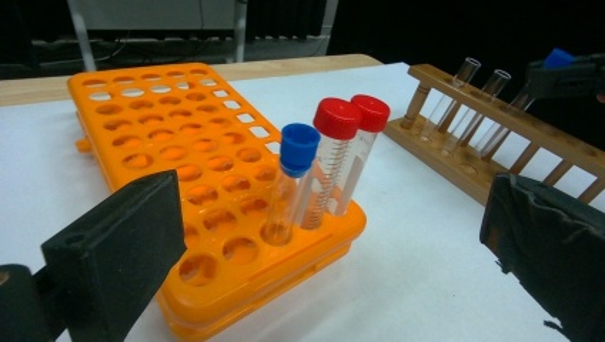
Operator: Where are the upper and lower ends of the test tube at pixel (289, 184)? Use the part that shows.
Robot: (304, 124) and (273, 245)
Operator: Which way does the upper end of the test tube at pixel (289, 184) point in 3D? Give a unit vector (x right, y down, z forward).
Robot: (0.21, -0.71, -0.67)
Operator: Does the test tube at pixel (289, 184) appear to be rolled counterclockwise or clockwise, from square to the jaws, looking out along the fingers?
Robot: CW
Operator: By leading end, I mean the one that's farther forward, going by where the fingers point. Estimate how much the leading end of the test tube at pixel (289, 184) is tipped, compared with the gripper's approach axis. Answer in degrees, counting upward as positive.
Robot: -64
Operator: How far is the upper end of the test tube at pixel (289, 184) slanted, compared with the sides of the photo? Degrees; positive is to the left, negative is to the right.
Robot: -15
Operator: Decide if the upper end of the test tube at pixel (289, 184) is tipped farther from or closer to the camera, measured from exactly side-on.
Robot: Closer
